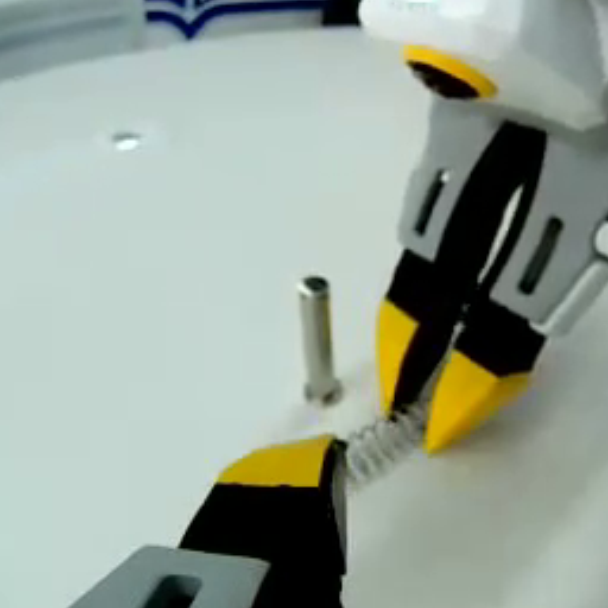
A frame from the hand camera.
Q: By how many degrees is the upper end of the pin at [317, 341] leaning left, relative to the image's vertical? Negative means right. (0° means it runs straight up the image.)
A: 5
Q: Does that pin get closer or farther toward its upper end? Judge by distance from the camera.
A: closer
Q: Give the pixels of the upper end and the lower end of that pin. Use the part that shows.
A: [313, 276] and [323, 405]
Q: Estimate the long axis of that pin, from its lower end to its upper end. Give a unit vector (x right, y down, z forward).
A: x=-0.05, y=-0.78, z=-0.63
